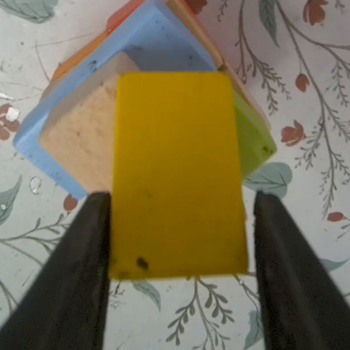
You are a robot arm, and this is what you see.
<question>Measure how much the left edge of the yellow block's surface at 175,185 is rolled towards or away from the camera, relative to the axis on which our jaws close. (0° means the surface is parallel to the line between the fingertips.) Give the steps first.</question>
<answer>Normal (right, down, forward): (0.04, -0.08, -1.00)
Line between the fingertips: (1.00, 0.00, -0.01)
Result: Towards the camera by 3°.</answer>
